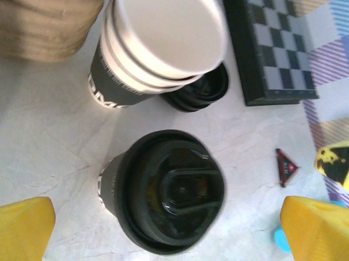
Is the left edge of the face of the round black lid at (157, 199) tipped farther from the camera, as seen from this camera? No
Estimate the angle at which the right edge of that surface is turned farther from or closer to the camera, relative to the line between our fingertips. Farther from the camera by 28°
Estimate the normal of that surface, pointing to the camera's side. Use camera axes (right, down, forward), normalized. [0.51, -0.14, -0.85]
